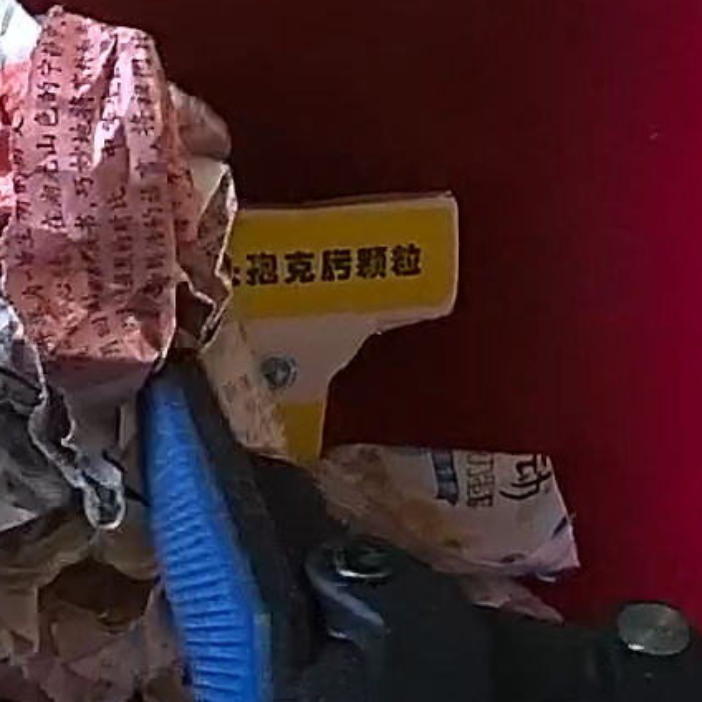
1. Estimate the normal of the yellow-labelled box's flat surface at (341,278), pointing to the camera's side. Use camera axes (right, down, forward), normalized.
[0.35, 0.19, -0.92]
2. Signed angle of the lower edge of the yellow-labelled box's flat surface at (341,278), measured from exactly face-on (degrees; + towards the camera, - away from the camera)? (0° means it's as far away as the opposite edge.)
-8
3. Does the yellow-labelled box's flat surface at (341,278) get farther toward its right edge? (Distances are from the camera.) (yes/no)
yes
